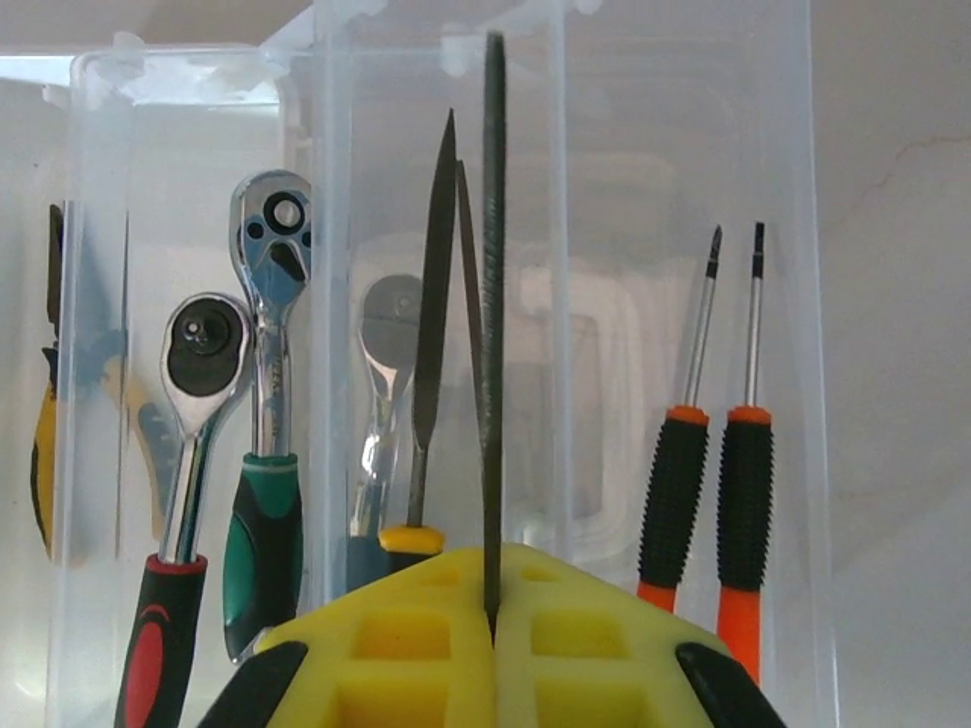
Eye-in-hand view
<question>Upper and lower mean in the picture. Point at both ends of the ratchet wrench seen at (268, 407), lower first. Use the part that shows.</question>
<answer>(263, 658) and (274, 169)</answer>
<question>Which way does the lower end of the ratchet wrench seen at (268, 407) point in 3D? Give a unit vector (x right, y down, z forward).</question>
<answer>(0.01, 1.00, -0.08)</answer>
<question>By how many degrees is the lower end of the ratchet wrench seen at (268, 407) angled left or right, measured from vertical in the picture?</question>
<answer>Left by 1 degree</answer>
